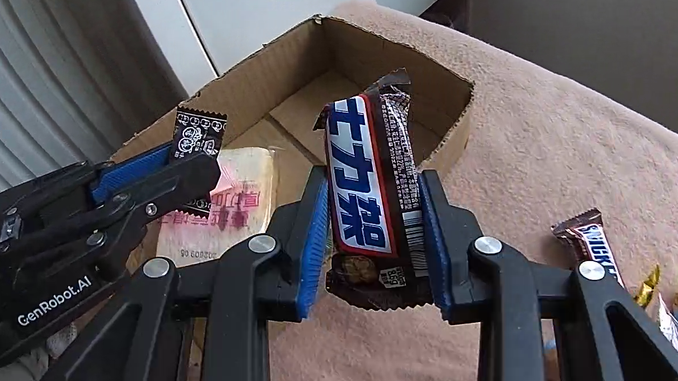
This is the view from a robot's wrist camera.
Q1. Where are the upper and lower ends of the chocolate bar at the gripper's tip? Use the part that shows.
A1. (367,70) and (380,310)

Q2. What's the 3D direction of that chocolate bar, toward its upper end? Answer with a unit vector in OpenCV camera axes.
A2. (-0.03, -0.99, 0.14)

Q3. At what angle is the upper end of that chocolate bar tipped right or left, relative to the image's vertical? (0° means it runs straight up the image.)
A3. left by 3 deg

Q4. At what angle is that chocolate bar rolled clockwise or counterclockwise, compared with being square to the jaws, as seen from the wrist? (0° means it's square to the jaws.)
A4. counterclockwise by 4 deg

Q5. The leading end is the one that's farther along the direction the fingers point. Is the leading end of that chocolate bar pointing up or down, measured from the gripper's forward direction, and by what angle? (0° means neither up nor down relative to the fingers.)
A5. up by 51 deg

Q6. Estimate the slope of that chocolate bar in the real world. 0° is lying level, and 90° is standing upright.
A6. 21 deg

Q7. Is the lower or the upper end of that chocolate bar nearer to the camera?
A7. lower

